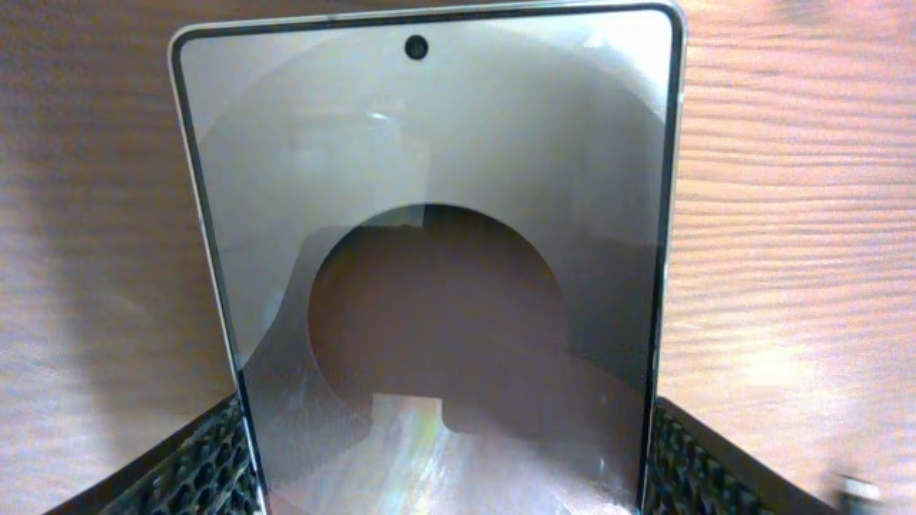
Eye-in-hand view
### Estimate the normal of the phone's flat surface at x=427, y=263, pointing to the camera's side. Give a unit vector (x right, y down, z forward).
(0.00, 0.31, -0.95)

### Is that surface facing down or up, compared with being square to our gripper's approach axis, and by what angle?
8 degrees up

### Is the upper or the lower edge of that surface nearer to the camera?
the upper edge

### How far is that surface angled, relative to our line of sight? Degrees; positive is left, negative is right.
4

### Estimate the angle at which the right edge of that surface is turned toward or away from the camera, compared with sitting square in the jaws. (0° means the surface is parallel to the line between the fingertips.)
1 degree away from the camera

